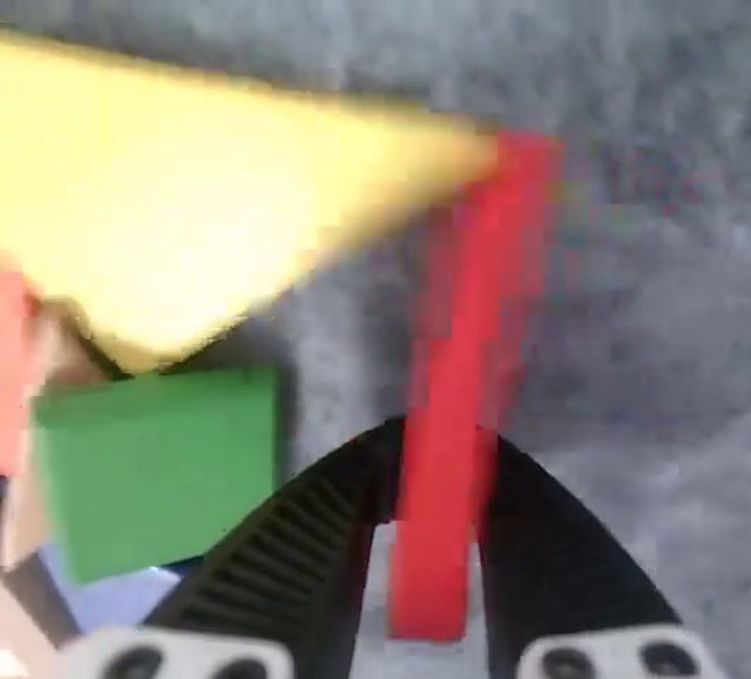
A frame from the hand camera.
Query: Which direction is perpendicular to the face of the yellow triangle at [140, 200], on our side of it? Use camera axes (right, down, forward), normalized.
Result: (-0.22, 0.49, -0.84)
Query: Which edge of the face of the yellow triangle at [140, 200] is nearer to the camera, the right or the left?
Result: the right edge
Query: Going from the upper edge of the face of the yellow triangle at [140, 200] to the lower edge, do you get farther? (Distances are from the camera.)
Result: yes
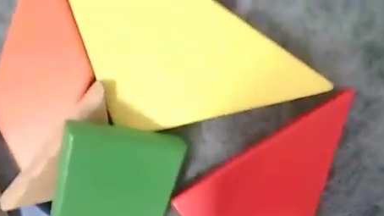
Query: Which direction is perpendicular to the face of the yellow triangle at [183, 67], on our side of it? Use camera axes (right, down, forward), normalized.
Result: (-0.09, 0.18, -0.98)
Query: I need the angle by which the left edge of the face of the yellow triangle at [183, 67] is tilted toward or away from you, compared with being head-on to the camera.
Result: 7 deg away from me
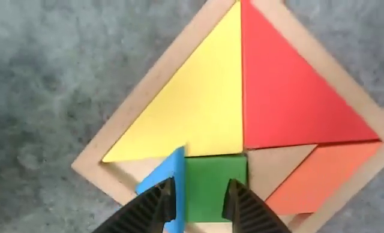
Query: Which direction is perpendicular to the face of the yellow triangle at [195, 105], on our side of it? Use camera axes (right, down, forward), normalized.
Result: (0.05, 0.11, -0.99)
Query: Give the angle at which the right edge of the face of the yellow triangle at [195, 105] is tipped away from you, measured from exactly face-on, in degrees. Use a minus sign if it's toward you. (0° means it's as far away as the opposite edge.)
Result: 3
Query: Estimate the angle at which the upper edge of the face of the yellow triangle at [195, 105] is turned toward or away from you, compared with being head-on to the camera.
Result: 4 deg toward me
